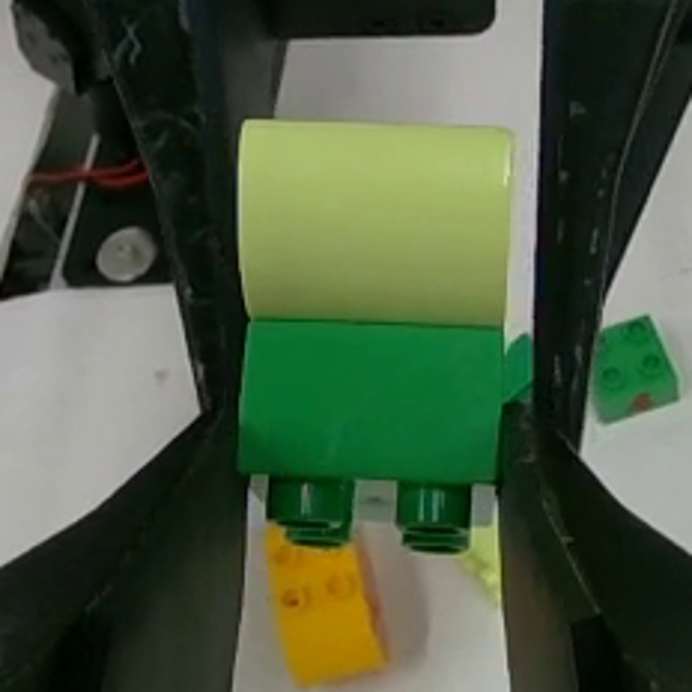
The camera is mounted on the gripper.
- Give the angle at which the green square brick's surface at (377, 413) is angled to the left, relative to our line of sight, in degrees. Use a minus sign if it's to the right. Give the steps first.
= Normal (right, down, forward): x=-0.10, y=-0.18, z=-0.98
Result: 4
